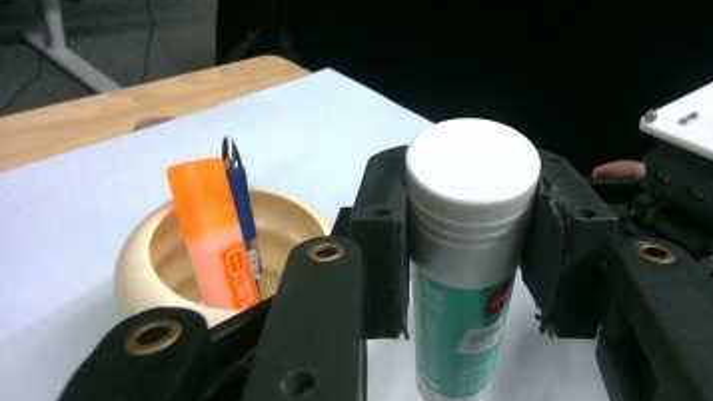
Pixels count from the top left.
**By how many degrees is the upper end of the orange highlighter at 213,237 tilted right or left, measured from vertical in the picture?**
left by 15°

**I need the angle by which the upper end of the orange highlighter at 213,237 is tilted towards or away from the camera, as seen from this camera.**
towards the camera by 6°

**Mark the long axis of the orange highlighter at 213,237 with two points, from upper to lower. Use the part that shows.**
192,162 and 234,312

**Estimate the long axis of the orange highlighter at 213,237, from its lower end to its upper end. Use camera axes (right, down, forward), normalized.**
x=-0.24, y=-0.96, z=-0.11

